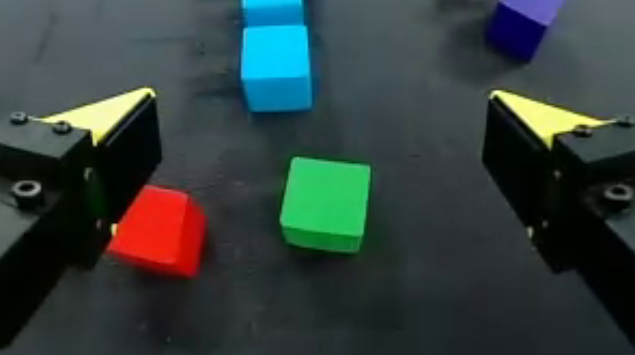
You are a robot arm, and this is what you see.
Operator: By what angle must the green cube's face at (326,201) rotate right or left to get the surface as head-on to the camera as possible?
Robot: turn it left by 1 deg
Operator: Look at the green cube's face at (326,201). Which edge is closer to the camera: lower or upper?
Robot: lower
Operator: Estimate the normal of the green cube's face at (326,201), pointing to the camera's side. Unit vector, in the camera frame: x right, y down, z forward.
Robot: (-0.01, -0.39, -0.92)
